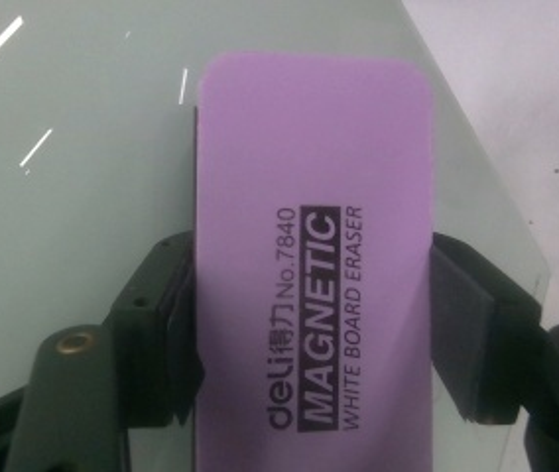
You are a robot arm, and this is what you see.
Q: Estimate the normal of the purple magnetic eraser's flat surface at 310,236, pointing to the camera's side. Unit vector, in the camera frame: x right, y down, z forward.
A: (0.07, -0.06, -1.00)
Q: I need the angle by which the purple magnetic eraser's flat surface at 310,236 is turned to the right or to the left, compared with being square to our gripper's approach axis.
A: 2° right
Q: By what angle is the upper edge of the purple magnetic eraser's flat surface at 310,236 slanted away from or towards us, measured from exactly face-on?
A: 3° away
